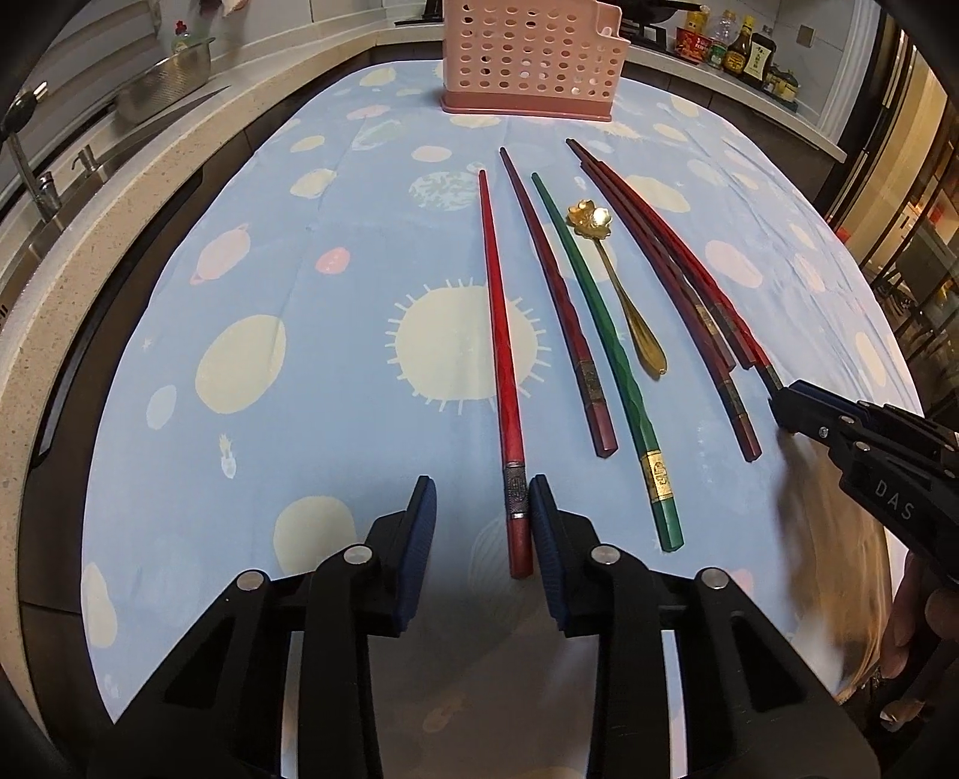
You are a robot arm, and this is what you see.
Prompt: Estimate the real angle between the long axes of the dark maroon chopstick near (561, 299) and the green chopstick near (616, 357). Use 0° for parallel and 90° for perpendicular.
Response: 1 degree

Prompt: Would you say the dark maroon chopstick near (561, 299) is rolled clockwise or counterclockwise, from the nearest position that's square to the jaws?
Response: CCW

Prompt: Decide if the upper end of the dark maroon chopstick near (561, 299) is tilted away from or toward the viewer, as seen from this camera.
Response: away

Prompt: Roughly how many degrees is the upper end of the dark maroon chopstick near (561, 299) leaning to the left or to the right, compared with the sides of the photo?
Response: left by 19 degrees

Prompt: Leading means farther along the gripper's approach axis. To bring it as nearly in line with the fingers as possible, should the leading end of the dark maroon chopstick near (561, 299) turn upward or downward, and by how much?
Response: turn it down by 46 degrees

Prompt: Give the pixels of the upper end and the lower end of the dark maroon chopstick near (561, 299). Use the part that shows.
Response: (501, 147) and (608, 456)

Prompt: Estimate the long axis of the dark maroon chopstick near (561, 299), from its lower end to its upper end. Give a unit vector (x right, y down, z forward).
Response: x=-0.13, y=-0.87, z=0.47

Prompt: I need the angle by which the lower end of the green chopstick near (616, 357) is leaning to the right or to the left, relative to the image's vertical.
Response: right by 20 degrees

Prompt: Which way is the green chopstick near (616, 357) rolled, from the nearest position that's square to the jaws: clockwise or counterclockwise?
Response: CCW

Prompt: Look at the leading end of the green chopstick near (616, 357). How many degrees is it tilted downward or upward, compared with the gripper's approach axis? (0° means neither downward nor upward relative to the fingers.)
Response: up by 47 degrees

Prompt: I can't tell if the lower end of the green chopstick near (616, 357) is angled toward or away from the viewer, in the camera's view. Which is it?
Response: toward

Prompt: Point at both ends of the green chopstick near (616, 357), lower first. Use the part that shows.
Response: (672, 551) and (533, 173)

